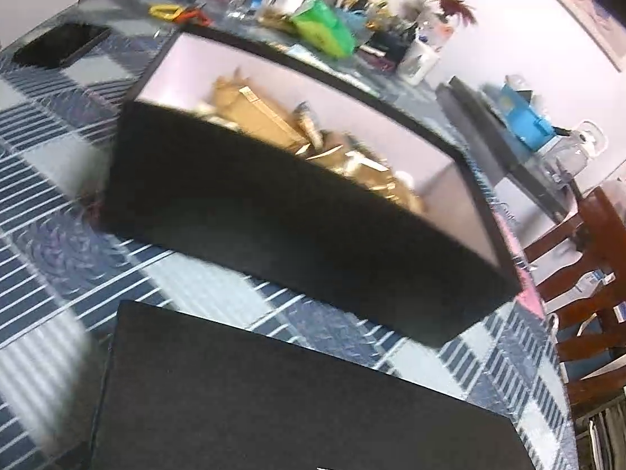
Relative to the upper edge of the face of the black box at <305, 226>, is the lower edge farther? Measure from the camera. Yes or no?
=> yes
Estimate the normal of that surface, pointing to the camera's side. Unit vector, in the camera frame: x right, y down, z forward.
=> (0.00, 0.69, -0.72)
